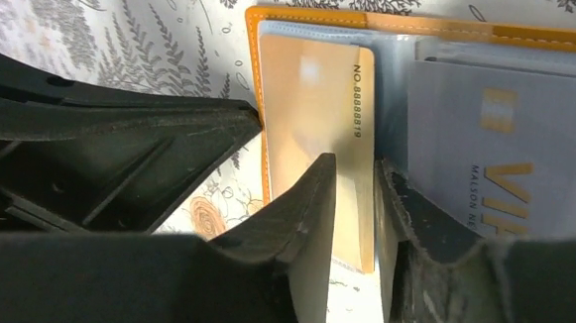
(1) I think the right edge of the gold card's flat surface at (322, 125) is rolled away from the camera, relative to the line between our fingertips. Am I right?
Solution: No
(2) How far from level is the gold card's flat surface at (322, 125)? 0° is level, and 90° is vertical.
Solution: 1°
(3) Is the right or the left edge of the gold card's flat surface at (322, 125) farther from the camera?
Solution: The left edge
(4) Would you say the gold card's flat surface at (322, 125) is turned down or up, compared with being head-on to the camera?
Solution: Down
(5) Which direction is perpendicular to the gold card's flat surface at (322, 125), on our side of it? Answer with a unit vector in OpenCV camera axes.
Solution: x=-0.71, y=0.34, z=-0.61
